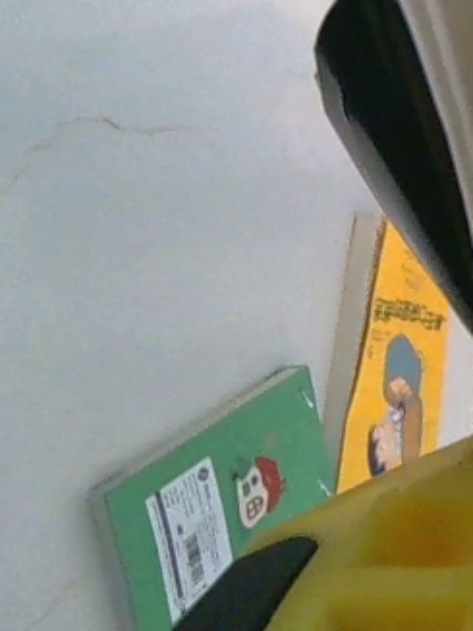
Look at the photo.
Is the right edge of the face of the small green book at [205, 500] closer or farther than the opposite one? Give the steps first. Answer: Normal (right, down, forward): [0.75, -0.05, -0.66]
Result: farther
